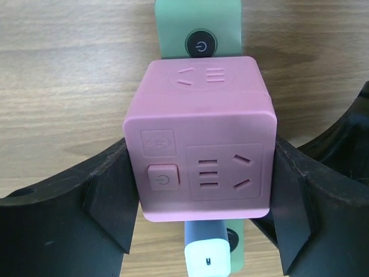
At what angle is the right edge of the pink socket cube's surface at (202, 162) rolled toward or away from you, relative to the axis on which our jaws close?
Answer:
Away from me by 1°.
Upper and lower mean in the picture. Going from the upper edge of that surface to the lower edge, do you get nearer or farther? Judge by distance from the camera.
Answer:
Farther.
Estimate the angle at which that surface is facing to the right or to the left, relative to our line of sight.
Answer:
To the left by 2°.
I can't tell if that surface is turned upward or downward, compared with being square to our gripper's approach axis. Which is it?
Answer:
Upward.
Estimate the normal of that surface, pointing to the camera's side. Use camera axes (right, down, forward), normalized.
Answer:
x=-0.08, y=0.54, z=-0.84
